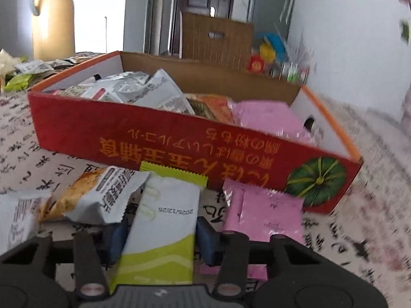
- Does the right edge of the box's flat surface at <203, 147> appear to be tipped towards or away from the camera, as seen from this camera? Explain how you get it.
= Normal (right, down, forward): x=-0.12, y=0.58, z=-0.81
Result: towards
